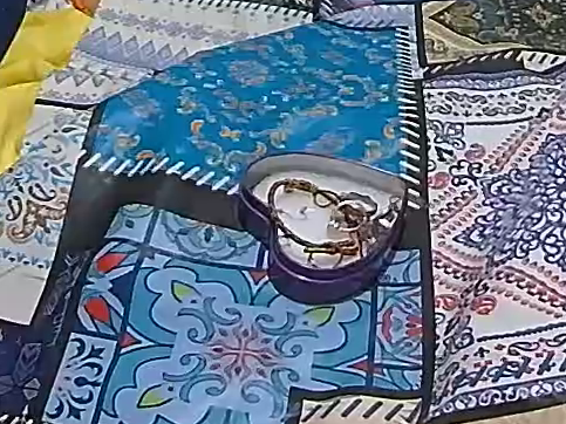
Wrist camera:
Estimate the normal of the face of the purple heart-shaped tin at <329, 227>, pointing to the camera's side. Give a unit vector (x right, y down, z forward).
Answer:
(0.08, -0.60, -0.80)
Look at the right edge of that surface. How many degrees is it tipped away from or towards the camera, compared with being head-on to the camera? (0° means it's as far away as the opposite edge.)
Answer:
8° away
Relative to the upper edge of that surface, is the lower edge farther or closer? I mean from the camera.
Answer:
Closer
